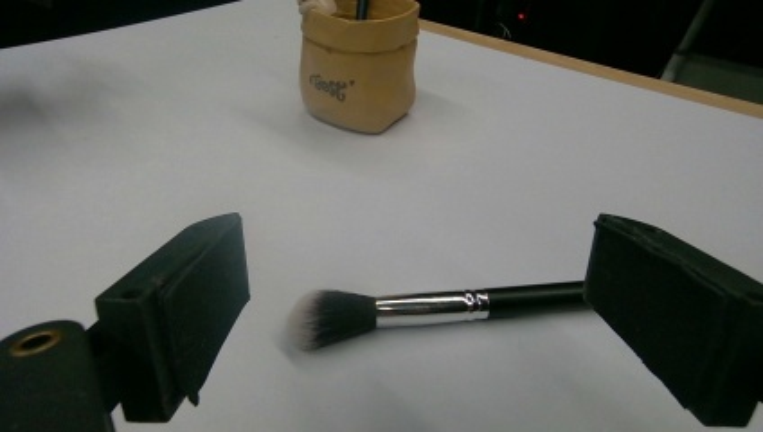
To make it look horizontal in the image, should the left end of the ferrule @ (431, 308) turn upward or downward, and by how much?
Turn it upward by 5°.

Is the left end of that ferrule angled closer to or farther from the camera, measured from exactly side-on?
Closer to the camera.

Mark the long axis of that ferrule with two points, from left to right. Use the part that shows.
(375, 313) and (489, 304)

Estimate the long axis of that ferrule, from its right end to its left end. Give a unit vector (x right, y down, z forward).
x=-0.99, y=0.06, z=-0.09

